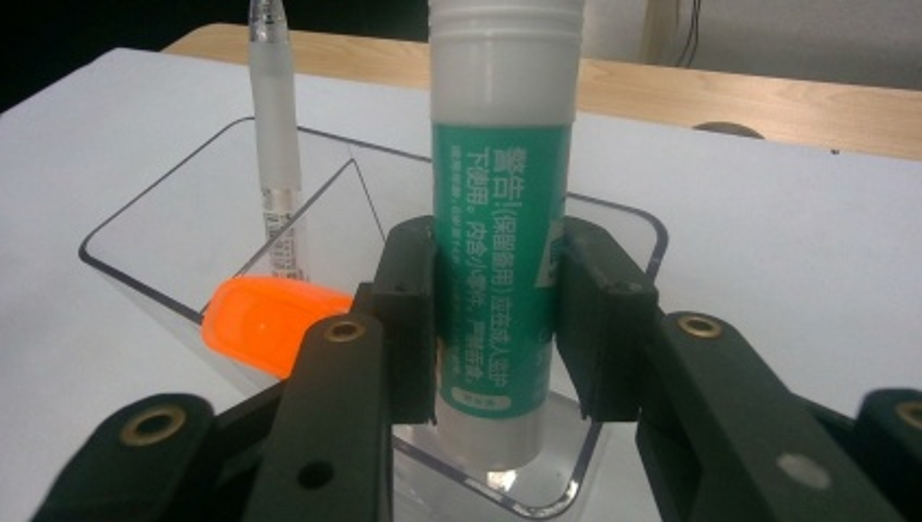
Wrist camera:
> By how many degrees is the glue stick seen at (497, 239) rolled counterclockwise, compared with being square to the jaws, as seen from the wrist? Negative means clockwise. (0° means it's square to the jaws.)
-1
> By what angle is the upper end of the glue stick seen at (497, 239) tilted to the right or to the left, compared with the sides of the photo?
3 degrees right
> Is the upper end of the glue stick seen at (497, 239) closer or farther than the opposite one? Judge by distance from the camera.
closer
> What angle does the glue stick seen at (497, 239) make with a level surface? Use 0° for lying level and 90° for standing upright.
57 degrees
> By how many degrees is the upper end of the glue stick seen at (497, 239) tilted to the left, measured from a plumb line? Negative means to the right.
-11
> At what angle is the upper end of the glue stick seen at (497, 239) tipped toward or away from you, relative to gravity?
32 degrees away
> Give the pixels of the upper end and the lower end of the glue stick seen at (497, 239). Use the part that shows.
(508, 0) and (485, 469)
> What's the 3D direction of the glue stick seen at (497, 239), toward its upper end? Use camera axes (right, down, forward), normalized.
(0.03, -0.95, -0.30)
